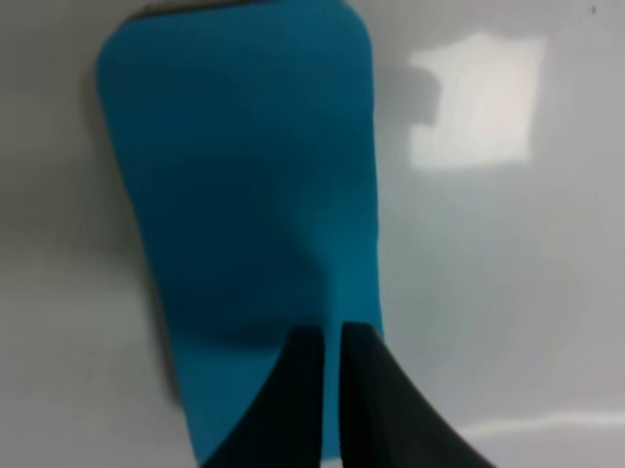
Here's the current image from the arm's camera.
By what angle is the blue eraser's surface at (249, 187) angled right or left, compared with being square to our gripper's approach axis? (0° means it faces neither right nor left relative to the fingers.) Right by 5 degrees.
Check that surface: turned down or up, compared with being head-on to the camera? Down.
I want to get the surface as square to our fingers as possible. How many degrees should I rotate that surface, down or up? Turn it up by 3 degrees.
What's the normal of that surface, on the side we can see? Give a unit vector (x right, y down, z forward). (0.09, 0.43, -0.90)
